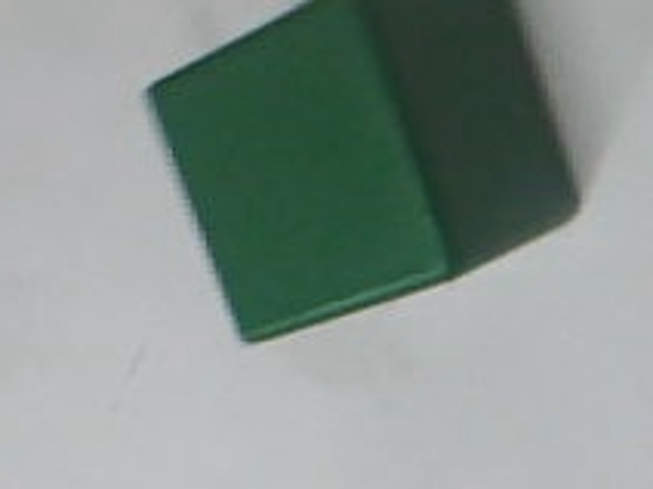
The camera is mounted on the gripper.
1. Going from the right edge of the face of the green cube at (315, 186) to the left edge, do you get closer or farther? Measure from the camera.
farther
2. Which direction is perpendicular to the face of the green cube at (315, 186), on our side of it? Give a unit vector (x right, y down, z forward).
[-0.56, 0.23, -0.80]
